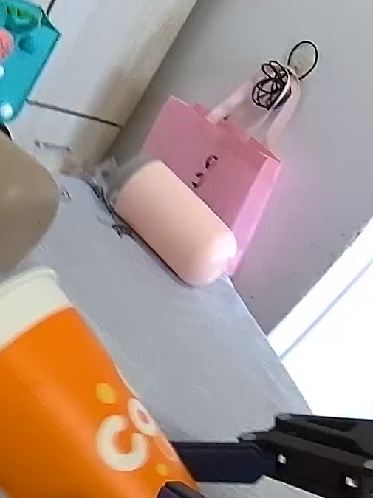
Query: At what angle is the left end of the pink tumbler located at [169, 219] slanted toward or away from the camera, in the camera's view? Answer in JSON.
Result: {"direction": "away", "degrees": 14}
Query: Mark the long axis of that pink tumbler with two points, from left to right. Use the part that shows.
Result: [111, 165] and [225, 276]
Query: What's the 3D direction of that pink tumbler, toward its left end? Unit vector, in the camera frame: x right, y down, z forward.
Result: (-0.70, -0.69, 0.19)
